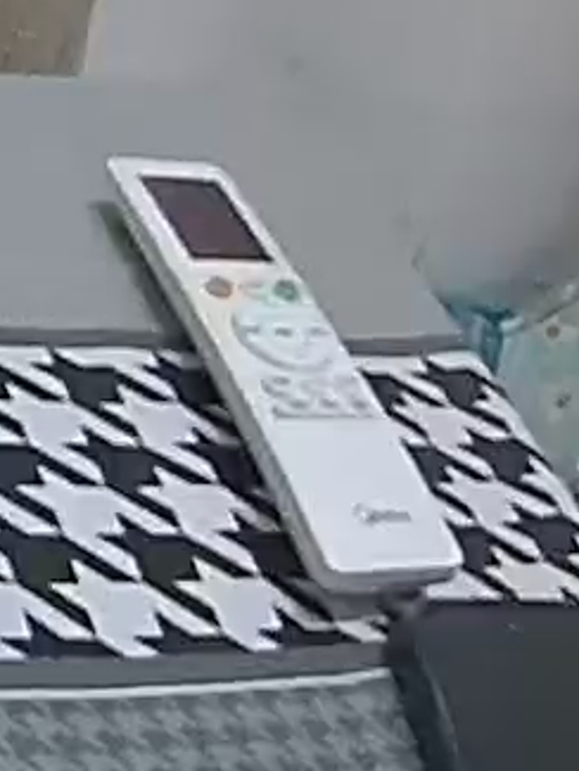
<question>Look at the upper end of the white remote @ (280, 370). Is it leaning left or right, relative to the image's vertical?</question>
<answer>left</answer>
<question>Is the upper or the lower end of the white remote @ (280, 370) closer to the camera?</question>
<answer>the lower end</answer>
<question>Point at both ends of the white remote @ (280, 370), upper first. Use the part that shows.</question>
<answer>(137, 138) and (403, 612)</answer>
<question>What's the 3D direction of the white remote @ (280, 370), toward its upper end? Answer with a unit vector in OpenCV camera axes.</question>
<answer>(-0.41, -0.63, 0.66)</answer>
